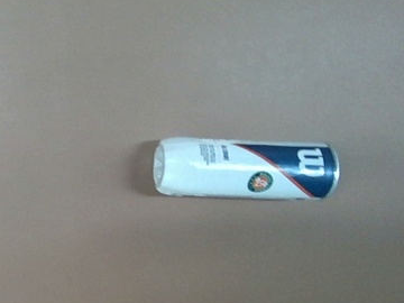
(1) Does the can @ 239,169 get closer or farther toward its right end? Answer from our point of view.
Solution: farther
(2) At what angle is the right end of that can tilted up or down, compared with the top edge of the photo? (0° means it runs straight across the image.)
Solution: 3° down
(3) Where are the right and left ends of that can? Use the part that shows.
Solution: 339,175 and 153,165
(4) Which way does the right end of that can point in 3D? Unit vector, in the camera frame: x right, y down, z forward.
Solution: (0.96, 0.07, 0.28)
